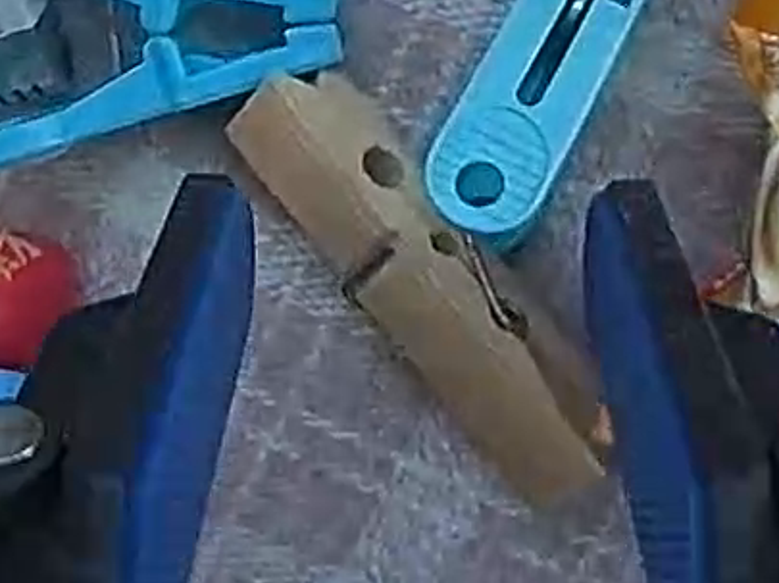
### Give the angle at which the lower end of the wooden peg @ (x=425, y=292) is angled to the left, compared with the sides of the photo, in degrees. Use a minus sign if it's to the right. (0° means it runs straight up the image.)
-37

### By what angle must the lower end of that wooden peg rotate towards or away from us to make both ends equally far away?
Turn it towards us by 3°.

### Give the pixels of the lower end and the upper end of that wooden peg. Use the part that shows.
(x=586, y=496) and (x=269, y=81)

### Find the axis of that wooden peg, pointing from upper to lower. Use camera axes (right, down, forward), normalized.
x=0.59, y=0.80, z=0.03

